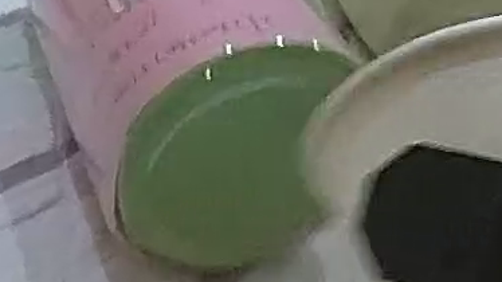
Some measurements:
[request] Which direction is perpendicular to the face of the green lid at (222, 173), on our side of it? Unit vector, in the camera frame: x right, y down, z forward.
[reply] x=0.35, y=0.60, z=-0.72
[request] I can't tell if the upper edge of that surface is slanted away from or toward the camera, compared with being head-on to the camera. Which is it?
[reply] Toward.
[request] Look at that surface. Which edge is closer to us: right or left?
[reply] Left.
